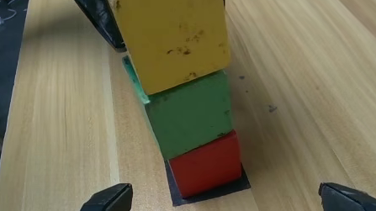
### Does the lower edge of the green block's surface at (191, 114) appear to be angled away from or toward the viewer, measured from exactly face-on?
away

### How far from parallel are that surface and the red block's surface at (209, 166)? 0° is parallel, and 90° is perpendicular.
3 deg

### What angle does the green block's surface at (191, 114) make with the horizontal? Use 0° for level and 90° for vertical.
86 deg

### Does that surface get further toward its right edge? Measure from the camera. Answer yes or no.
yes

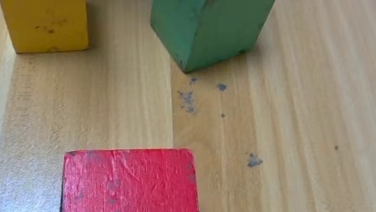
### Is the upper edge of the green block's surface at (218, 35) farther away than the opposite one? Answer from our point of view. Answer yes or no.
no

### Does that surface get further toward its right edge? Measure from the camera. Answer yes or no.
yes

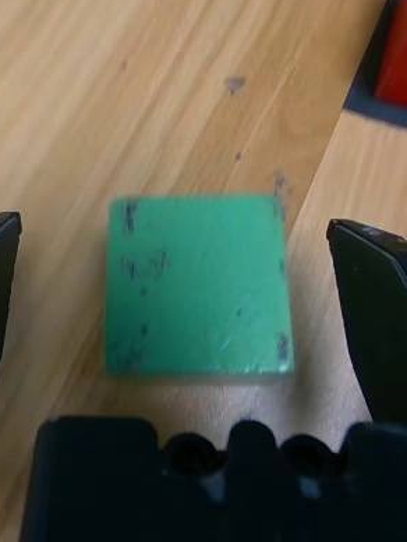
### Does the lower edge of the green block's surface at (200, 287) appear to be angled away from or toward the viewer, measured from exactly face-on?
toward

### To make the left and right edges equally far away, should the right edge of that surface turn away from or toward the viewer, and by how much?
0 deg

